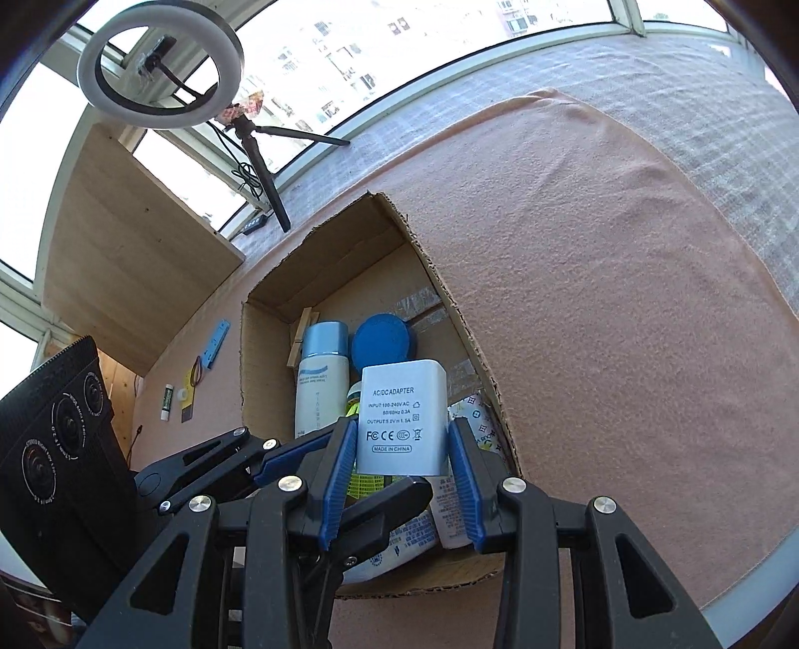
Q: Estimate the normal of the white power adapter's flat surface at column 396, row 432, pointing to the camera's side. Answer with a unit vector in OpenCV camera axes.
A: x=-0.40, y=-0.35, z=-0.85
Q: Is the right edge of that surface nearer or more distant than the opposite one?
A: Nearer
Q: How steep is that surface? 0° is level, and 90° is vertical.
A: 7°
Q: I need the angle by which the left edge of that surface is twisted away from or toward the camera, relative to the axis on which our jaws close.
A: 24° away from the camera
